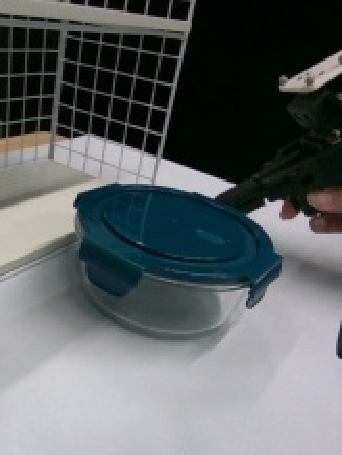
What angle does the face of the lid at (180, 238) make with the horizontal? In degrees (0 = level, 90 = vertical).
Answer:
3 degrees
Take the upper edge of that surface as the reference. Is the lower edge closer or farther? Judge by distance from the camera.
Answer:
closer
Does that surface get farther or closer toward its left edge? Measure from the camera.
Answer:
closer
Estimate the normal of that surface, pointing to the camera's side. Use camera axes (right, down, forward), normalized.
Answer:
[0.26, -0.86, -0.44]
